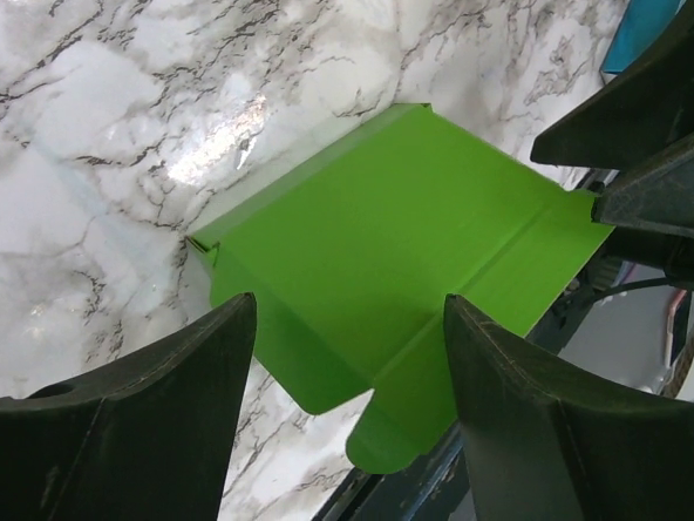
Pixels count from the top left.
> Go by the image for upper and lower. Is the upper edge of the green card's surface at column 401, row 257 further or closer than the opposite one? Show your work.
Normal (right, down, forward): [0.02, -0.57, -0.82]
Result: Further
